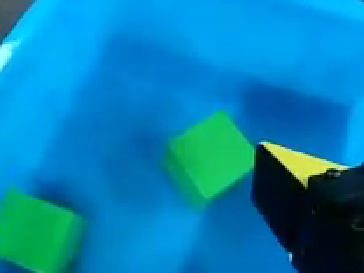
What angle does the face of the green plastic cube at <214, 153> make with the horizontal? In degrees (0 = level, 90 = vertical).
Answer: 8°
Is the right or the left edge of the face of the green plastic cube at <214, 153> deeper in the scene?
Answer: The right edge
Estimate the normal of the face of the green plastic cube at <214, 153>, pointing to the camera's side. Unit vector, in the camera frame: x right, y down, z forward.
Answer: (0.08, -0.22, -0.97)
